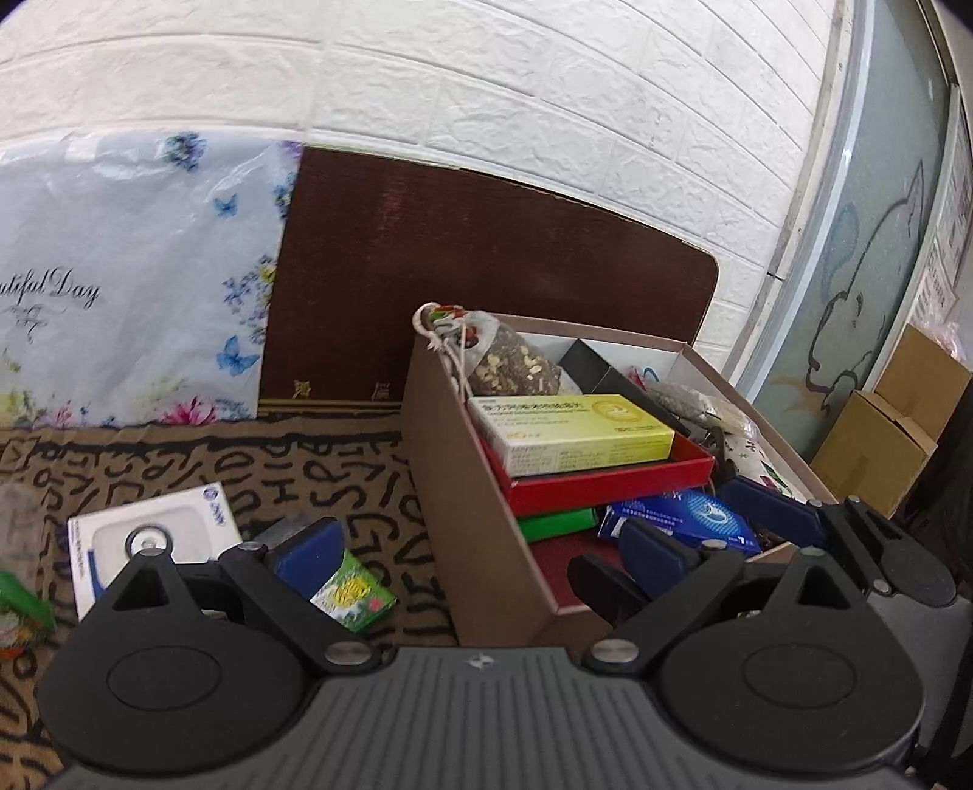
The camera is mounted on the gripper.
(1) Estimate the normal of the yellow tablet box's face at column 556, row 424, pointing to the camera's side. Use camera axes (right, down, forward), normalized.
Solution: (0.13, -0.92, -0.37)
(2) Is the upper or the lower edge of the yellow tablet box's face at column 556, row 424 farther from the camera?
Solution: The upper edge
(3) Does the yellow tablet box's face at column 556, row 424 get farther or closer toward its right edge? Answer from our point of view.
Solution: Farther
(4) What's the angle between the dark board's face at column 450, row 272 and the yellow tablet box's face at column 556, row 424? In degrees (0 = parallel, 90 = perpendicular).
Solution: 82 degrees
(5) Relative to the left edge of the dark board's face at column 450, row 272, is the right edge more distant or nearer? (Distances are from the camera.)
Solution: More distant
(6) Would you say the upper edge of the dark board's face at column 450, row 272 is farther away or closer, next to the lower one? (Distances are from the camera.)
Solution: Closer
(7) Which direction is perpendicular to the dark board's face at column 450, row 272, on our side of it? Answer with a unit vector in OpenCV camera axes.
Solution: (0.37, 0.52, -0.77)
